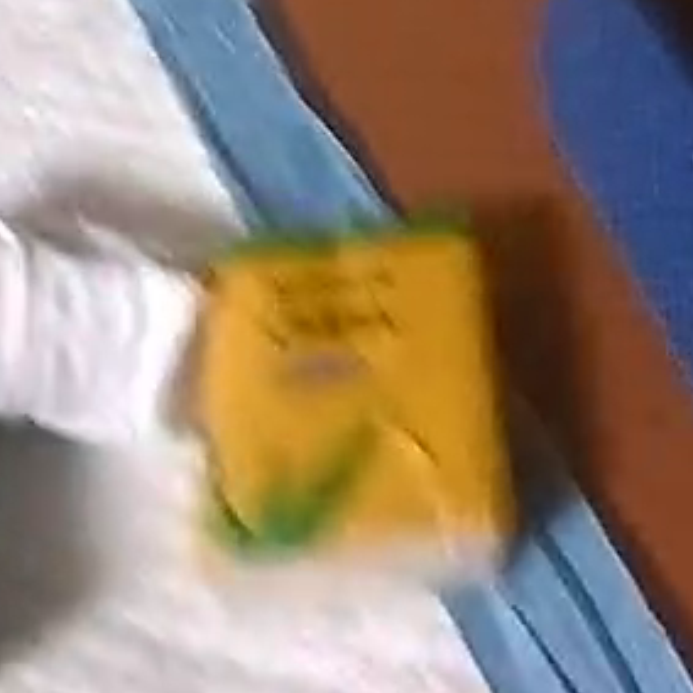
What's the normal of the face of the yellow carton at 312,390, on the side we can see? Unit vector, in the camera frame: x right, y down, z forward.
x=-0.03, y=-0.55, z=-0.83
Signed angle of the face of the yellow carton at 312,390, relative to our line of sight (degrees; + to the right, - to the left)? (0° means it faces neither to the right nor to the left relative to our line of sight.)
-3
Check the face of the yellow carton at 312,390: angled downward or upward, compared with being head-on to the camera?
upward
